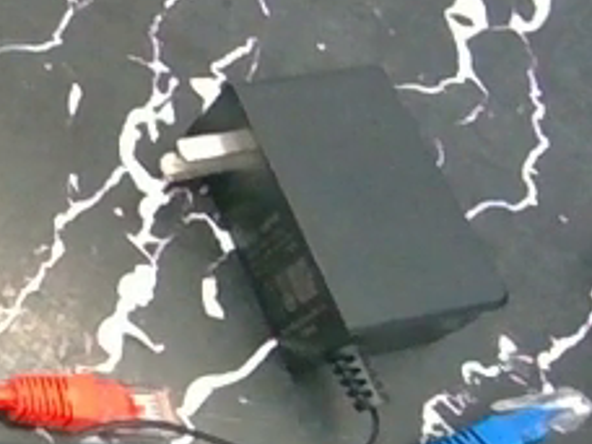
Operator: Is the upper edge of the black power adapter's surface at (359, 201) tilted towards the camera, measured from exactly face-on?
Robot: no
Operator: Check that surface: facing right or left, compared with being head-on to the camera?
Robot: right
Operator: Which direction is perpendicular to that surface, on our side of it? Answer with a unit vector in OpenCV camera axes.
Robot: (0.43, -0.42, -0.80)
